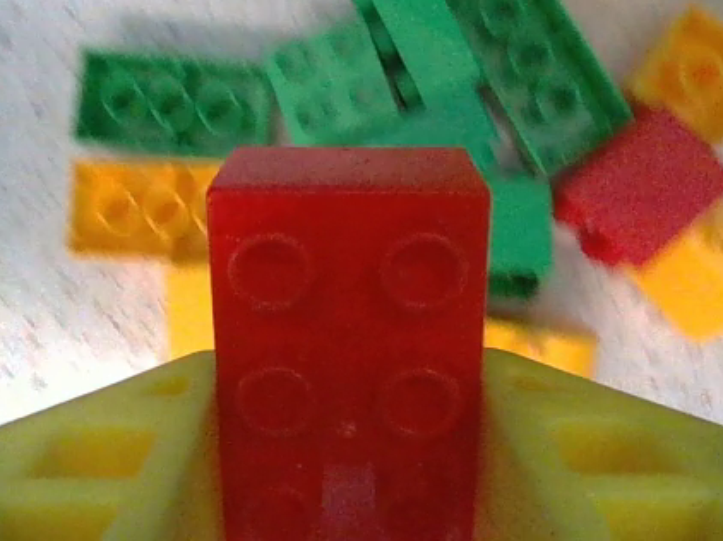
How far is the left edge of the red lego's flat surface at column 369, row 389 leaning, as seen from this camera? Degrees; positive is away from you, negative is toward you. -2
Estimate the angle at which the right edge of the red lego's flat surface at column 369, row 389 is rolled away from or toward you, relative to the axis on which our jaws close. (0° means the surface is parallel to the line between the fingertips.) 0°
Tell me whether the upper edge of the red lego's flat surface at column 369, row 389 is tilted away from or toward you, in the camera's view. Toward me
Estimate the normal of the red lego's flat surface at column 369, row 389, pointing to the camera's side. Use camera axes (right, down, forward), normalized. (0.02, 0.39, -0.92)
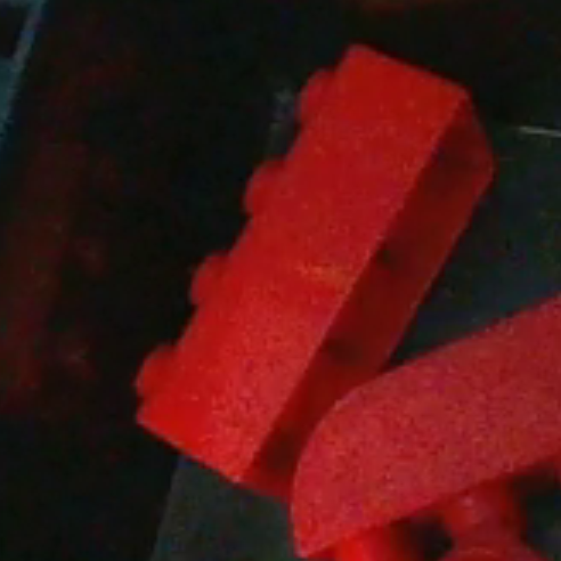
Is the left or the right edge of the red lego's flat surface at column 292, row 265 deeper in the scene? The left edge
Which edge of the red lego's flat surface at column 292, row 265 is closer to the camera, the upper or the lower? The lower edge
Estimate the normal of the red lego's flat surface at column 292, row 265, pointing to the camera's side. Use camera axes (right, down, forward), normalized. (-0.29, -0.26, -0.92)
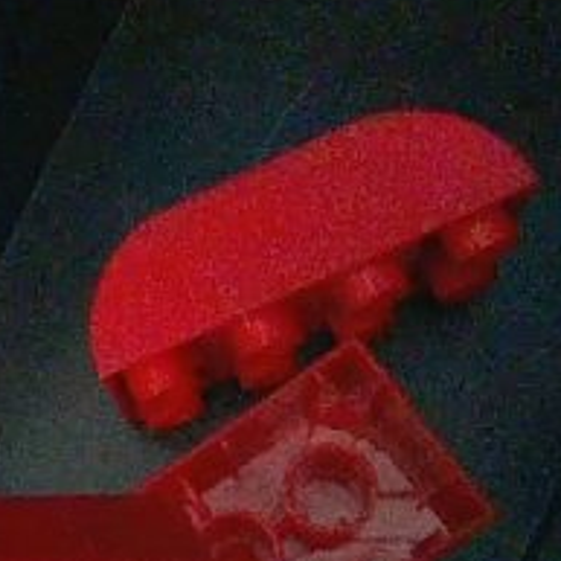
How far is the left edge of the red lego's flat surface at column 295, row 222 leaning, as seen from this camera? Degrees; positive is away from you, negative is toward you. 0
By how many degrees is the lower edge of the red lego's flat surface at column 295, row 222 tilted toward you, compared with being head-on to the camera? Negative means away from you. 20
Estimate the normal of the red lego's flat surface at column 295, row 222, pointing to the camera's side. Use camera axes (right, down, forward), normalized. (0.00, -0.30, -0.95)
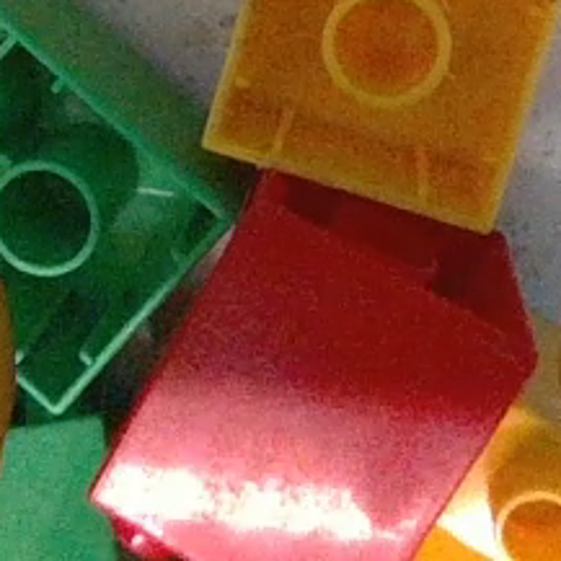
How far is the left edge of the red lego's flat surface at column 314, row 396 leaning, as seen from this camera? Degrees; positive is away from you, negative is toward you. 5
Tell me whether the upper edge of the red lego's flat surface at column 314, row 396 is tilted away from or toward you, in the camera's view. Toward me
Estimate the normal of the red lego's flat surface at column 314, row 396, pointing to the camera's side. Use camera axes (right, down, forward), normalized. (-0.10, 0.39, -0.91)
